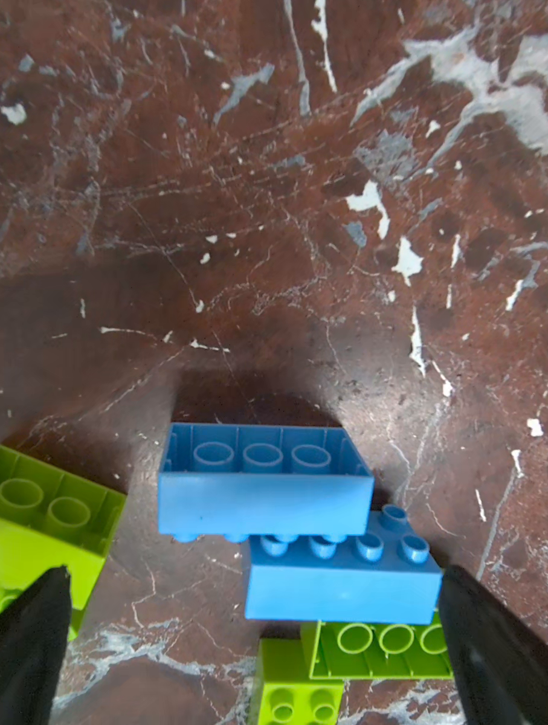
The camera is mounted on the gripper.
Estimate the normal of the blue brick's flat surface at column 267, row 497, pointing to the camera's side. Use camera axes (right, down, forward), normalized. (0.12, 0.29, -0.95)
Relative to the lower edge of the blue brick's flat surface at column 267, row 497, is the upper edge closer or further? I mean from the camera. closer
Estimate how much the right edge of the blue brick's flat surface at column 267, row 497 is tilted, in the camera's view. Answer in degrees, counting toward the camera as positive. -7
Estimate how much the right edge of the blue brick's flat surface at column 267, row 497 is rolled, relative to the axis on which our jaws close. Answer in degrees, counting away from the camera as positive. 4
